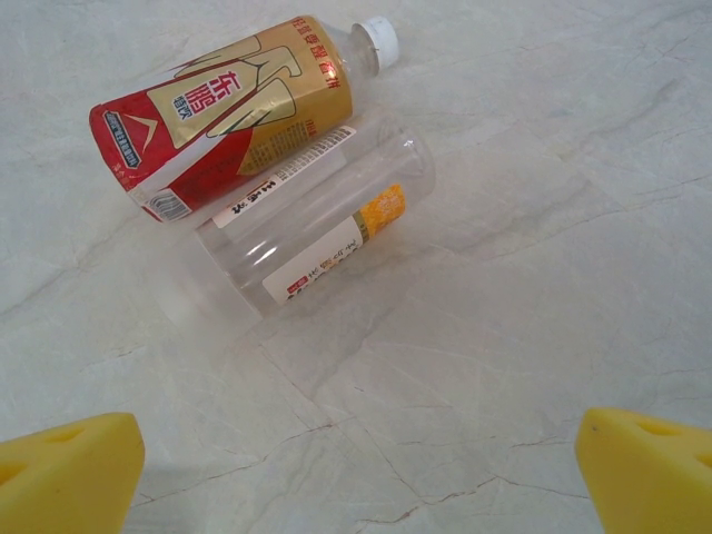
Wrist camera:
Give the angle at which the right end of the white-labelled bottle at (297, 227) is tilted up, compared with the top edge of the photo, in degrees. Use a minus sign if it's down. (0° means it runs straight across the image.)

39

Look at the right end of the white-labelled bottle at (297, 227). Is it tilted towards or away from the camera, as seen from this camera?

Away from the camera.

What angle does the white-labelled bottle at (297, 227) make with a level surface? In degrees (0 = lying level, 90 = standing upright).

0°.

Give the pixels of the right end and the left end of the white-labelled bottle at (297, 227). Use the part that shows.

(416, 132) and (175, 325)

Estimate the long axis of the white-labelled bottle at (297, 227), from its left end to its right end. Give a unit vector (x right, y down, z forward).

x=0.75, y=-0.63, z=0.18

